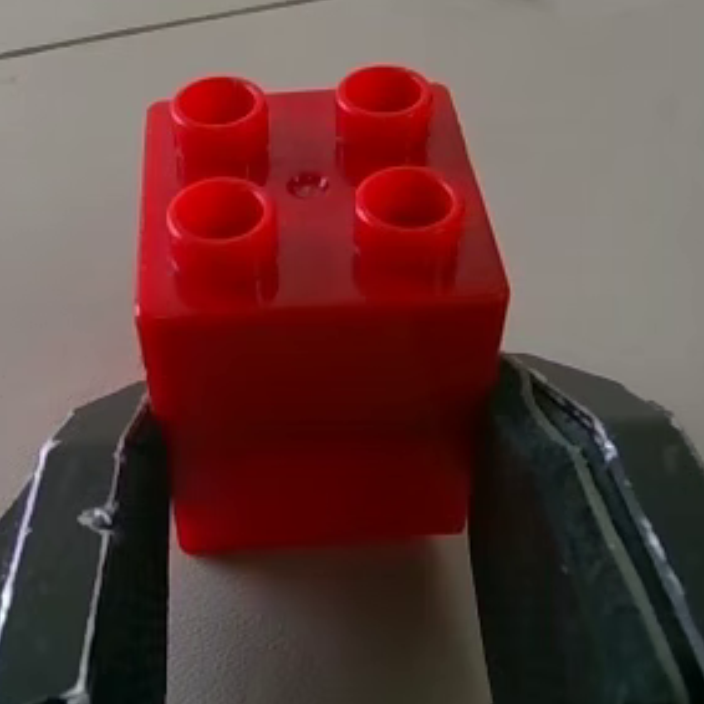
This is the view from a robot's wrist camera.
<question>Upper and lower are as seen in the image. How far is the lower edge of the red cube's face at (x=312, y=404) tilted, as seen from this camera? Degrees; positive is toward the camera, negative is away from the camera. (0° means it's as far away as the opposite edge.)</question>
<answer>-48</answer>
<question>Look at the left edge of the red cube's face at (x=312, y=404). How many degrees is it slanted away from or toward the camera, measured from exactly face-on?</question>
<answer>8° toward.</answer>
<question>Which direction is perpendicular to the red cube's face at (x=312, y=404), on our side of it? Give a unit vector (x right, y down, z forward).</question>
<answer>(0.12, 0.70, -0.70)</answer>
